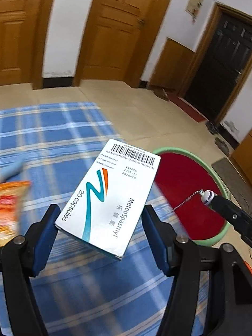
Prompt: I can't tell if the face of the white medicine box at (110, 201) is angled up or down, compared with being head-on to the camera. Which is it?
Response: up

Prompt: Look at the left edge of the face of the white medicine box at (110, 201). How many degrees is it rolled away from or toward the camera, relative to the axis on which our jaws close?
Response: 1° toward

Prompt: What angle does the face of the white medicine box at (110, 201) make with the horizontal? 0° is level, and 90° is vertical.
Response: 13°

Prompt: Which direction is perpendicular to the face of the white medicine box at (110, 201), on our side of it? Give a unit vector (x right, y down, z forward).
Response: (0.14, -0.60, -0.79)

